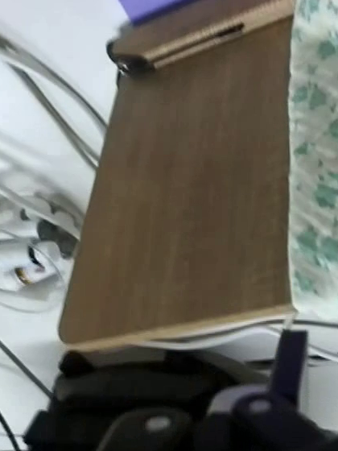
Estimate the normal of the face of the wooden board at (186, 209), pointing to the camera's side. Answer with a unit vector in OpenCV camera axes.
x=-0.62, y=-0.50, z=-0.61
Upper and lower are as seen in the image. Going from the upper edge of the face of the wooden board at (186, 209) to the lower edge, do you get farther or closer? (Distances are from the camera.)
Closer
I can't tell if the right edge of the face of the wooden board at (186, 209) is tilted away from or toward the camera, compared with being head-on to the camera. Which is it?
Toward the camera
